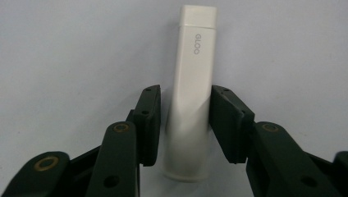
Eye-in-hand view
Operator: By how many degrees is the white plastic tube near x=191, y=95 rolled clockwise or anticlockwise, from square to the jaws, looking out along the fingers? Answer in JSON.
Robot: {"direction": "clockwise", "degrees": 5}
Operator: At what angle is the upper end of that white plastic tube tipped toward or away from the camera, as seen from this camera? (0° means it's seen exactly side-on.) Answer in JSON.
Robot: {"direction": "away", "degrees": 2}
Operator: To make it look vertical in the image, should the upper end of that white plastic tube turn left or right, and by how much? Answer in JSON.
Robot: {"turn": "left", "degrees": 5}
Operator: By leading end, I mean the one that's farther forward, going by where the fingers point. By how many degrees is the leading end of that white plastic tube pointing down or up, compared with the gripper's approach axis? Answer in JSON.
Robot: {"direction": "up", "degrees": 72}
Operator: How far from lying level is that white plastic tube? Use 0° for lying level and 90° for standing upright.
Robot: 1 degree
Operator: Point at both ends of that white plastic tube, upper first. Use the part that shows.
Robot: x=199, y=6 and x=183, y=181
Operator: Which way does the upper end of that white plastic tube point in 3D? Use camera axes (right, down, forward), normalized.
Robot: (0.09, -1.00, 0.00)
